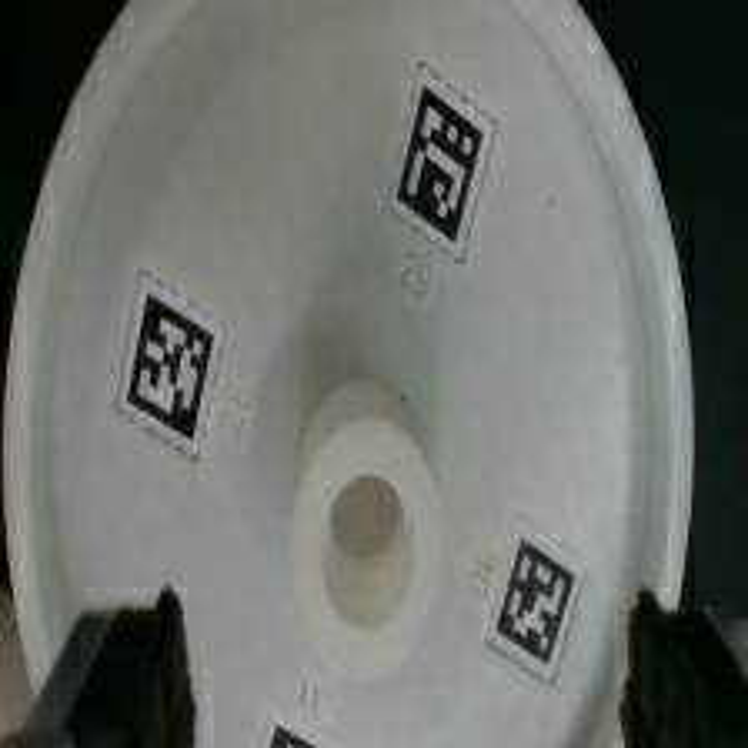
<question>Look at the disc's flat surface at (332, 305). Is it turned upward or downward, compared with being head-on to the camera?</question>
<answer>down</answer>
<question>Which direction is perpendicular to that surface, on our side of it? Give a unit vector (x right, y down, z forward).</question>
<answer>x=0.09, y=0.25, z=-0.96</answer>
